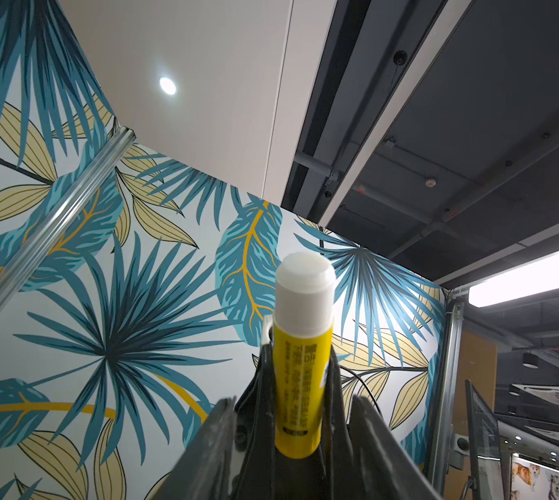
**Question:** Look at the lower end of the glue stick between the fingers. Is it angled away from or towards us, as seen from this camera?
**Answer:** Away

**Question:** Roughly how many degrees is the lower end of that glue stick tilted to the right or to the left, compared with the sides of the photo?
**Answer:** 1 degree left

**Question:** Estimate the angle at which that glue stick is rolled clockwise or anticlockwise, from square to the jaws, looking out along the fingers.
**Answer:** 0 degrees

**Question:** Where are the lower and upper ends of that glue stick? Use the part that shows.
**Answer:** (299, 459) and (303, 251)

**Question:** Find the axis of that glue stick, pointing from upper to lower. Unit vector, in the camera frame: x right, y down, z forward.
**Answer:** x=0.01, y=0.92, z=0.40

